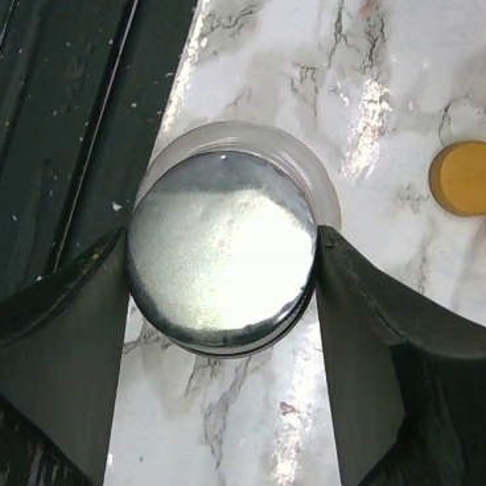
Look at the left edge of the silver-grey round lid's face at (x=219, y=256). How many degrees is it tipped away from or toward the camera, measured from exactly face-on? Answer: Away by 6 degrees.
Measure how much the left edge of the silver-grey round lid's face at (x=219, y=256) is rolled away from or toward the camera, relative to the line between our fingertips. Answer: Away by 3 degrees.
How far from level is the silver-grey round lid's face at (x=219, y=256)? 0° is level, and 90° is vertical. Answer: 13 degrees.
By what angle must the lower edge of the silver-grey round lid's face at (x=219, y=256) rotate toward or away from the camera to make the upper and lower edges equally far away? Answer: Turn it away from the camera by 7 degrees.
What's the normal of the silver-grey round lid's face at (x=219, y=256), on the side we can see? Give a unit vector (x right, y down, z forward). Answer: x=-0.06, y=-0.15, z=-0.99
